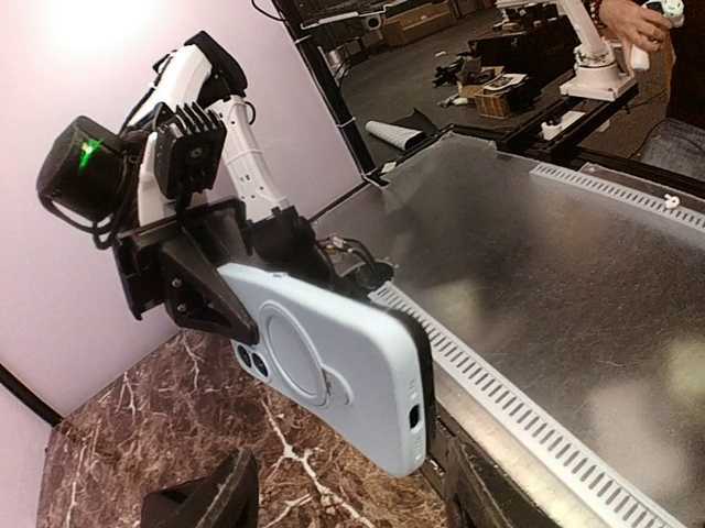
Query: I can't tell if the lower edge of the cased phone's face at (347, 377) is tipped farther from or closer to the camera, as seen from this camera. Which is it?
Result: farther from the camera
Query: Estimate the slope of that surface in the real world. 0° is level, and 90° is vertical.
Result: 67 degrees
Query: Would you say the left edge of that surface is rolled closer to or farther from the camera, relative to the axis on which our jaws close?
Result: farther from the camera
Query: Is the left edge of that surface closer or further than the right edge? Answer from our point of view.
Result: further
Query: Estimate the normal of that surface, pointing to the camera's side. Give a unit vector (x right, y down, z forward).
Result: x=-0.75, y=0.31, z=-0.59
